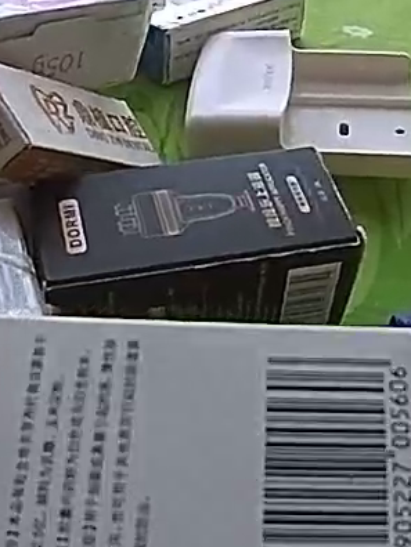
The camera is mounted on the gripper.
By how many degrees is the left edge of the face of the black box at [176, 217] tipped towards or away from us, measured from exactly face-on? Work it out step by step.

Normal (right, down, forward): x=0.05, y=-0.65, z=-0.76
Result: towards by 2°

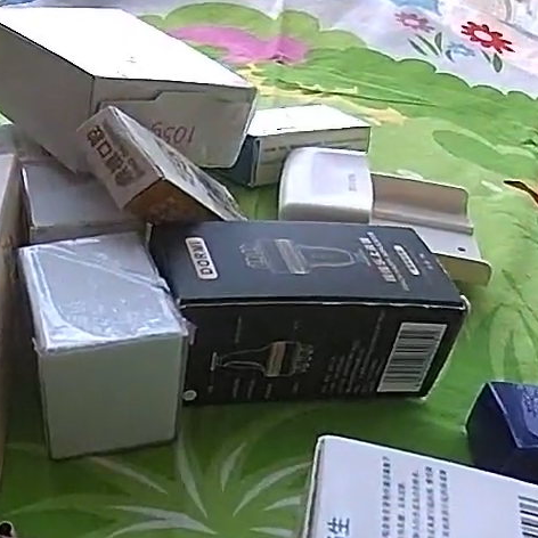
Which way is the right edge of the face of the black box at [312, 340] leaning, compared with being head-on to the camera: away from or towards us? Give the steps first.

Normal (right, down, forward): x=0.27, y=0.57, z=-0.78
Result: away

